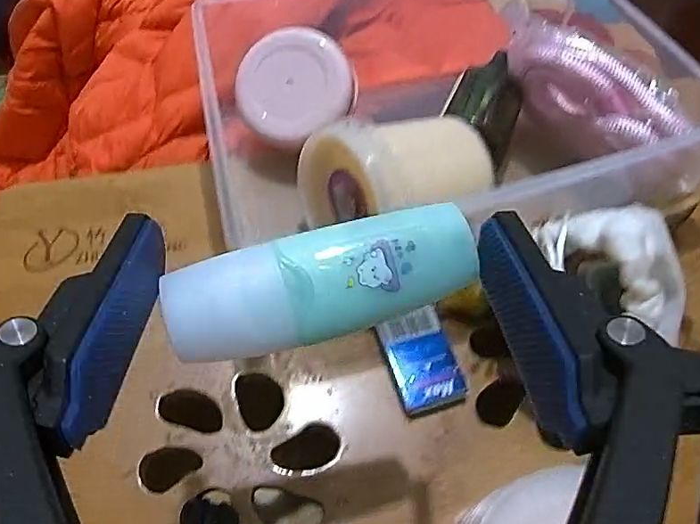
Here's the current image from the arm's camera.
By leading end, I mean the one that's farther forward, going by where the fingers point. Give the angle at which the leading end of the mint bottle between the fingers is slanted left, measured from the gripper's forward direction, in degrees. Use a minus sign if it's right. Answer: -71
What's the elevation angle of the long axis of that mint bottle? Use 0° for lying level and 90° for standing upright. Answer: 2 deg
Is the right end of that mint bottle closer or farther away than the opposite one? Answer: Farther away
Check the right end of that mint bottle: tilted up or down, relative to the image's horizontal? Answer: Up
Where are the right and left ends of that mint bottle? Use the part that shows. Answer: (473, 230) and (166, 331)
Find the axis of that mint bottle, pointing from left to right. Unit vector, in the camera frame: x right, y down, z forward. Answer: x=0.92, y=-0.32, z=0.22
